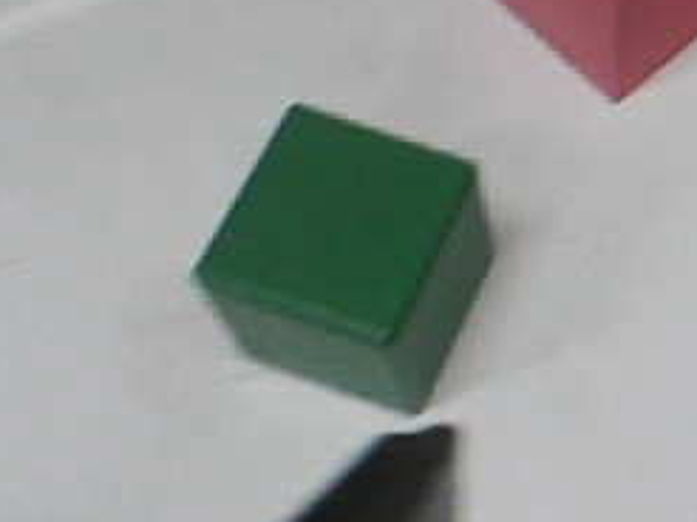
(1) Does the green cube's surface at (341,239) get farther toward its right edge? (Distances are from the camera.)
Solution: No.
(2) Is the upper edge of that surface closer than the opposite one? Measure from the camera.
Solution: No.
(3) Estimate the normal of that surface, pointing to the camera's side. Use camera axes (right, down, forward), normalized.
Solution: (-0.18, -0.40, -0.90)
